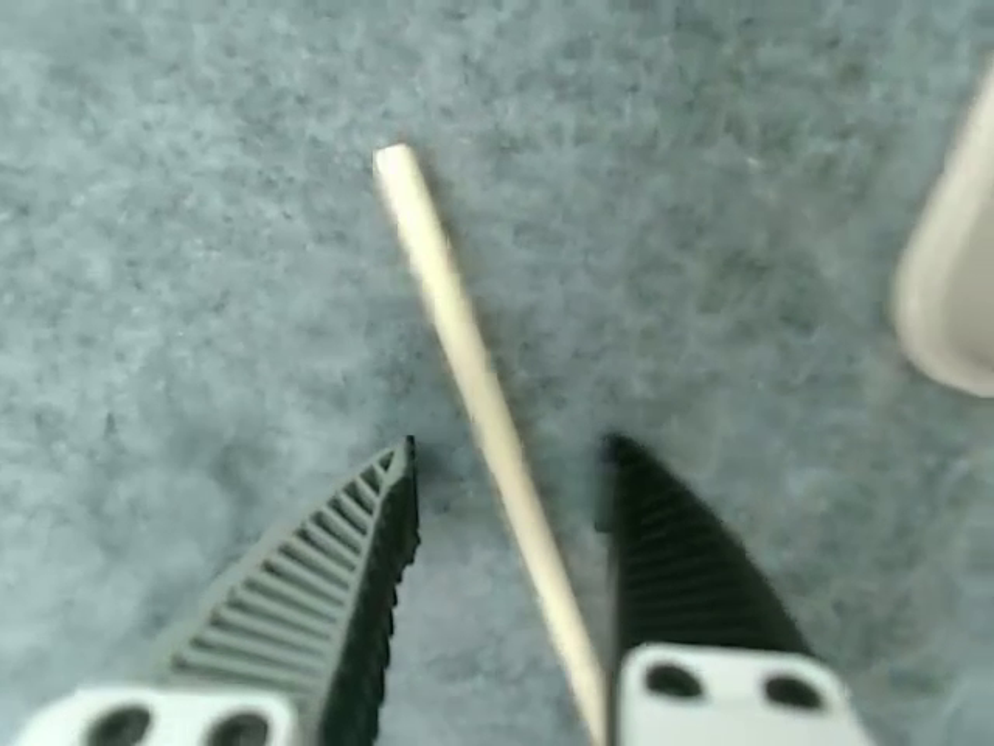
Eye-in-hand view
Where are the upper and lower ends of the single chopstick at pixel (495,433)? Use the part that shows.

(389,145) and (609,743)

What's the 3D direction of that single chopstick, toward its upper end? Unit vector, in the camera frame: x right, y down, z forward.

(-0.33, -0.92, -0.18)

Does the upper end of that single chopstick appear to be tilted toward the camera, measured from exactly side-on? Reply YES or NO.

YES

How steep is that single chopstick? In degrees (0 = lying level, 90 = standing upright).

0°

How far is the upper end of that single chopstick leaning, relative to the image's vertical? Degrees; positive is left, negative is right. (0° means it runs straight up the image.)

20

